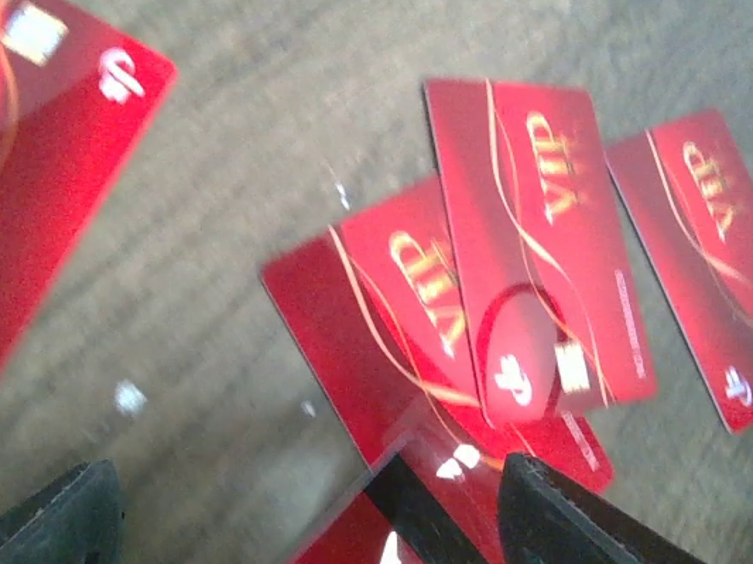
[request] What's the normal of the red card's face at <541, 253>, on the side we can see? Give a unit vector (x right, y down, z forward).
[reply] [0.43, -0.21, -0.88]
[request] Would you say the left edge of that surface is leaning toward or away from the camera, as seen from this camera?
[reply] toward
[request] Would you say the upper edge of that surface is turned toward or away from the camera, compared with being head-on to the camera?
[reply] away
